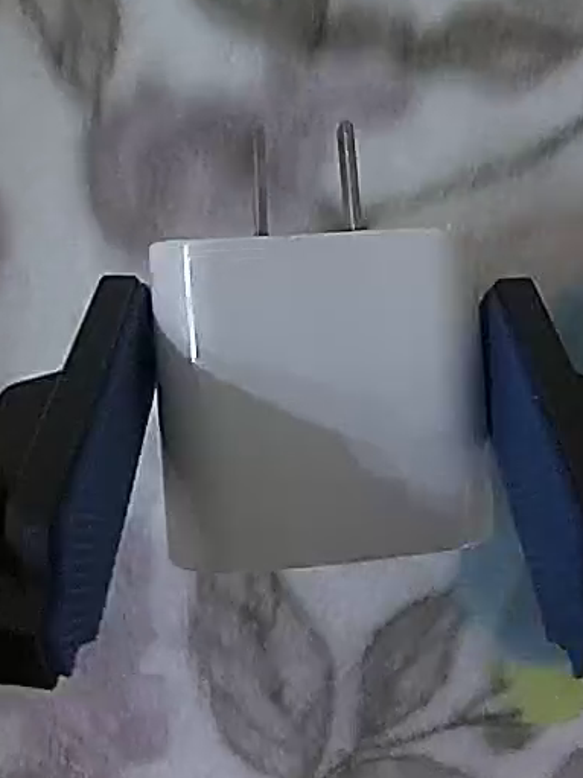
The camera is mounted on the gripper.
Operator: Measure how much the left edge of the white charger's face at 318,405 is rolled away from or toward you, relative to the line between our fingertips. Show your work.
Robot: Normal (right, down, forward): (0.06, 0.25, -0.97)
Line between the fingertips: (1.00, 0.00, 0.00)
Result: 4° toward
